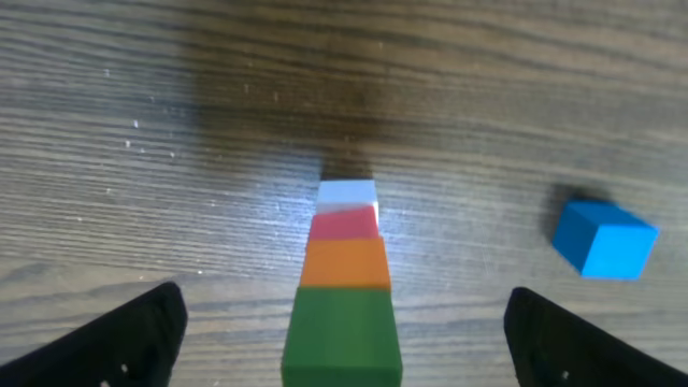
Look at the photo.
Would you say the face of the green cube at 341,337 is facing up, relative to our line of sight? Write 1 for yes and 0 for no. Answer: 1
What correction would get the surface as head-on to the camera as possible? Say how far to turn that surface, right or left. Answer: Turn it right by 1 degree.
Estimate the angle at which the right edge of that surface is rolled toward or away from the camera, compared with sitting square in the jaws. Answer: Toward by 1 degree.
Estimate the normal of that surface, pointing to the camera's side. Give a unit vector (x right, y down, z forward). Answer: (-0.01, -0.91, -0.41)
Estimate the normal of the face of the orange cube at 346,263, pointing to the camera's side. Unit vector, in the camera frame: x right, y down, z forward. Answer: (-0.03, -0.92, -0.40)
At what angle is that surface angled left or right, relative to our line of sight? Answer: Left by 2 degrees.
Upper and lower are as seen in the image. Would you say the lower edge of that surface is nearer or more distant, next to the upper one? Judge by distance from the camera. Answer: Nearer.
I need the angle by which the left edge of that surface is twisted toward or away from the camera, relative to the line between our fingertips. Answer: Away by 3 degrees.
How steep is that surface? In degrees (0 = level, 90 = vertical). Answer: 88 degrees.
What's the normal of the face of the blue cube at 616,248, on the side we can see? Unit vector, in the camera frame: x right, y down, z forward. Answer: (-0.03, 0.35, -0.94)
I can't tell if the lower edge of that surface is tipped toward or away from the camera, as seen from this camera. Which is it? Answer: Away.
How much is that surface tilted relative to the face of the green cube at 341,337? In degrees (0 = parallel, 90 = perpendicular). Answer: 86 degrees.
